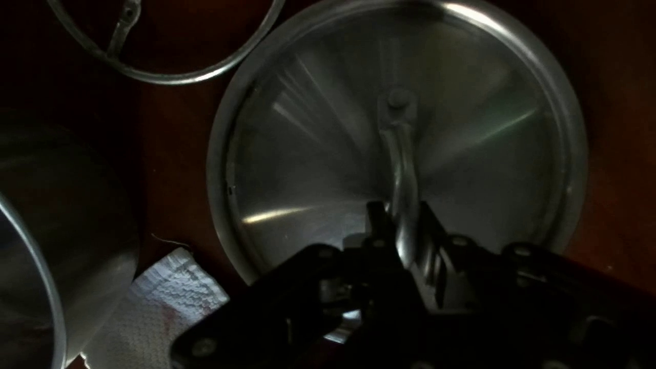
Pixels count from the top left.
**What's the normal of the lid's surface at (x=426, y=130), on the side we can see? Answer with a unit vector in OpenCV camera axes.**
(-0.07, 0.24, -0.97)

